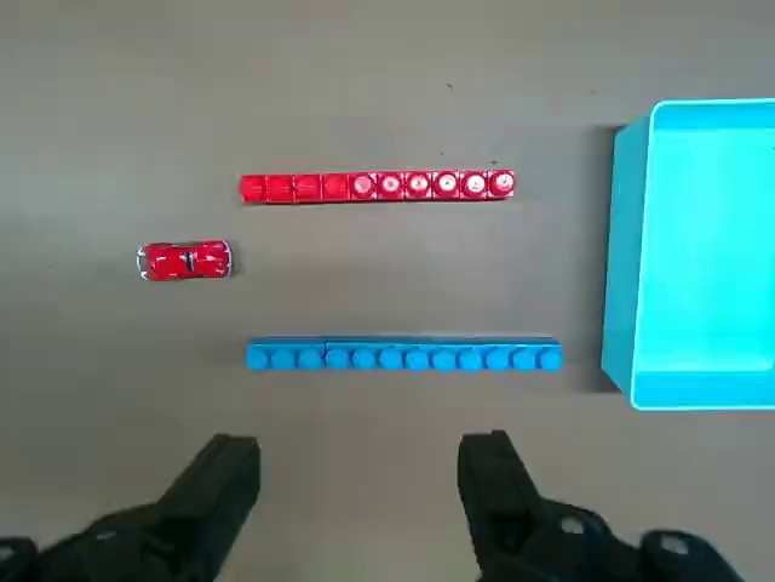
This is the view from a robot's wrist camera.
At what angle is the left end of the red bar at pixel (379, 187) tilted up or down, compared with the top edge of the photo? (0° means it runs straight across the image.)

Down by 1 degree

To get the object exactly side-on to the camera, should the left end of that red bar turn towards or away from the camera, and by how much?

Turn it towards the camera by 2 degrees

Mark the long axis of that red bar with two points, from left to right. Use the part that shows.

(240, 191) and (516, 184)

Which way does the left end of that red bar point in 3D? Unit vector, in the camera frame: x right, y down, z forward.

x=-1.00, y=0.02, z=0.02

